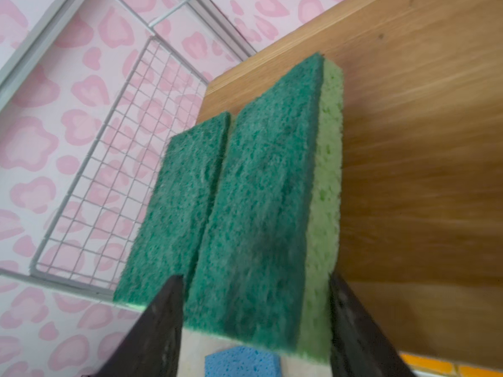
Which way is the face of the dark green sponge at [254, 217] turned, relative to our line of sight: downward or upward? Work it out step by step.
Normal (right, down, forward): x=-0.77, y=-0.39, z=-0.51
Result: up

